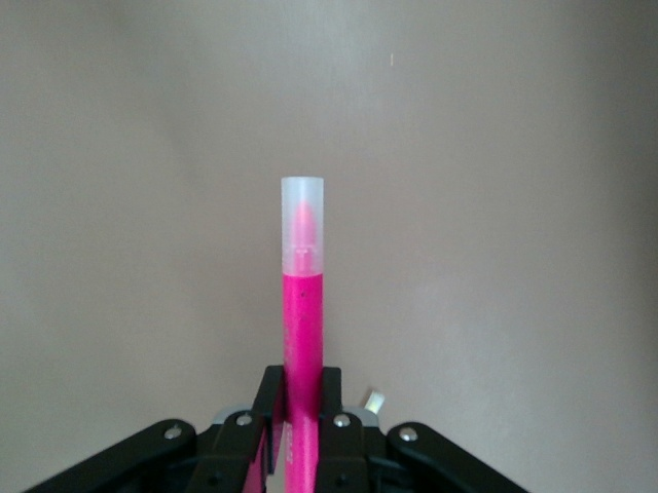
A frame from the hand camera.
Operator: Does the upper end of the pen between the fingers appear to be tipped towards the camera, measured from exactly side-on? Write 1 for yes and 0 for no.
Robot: 1
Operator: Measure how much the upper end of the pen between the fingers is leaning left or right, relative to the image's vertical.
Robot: 0°
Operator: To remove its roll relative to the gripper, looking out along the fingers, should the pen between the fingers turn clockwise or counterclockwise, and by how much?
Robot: turn it counterclockwise by 1°
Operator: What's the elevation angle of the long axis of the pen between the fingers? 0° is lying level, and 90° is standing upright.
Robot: 7°
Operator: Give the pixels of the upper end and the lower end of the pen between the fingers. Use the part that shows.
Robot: (x=303, y=177) and (x=304, y=492)
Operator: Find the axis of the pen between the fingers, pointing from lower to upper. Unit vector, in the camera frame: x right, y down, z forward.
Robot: (0.00, -1.00, -0.09)
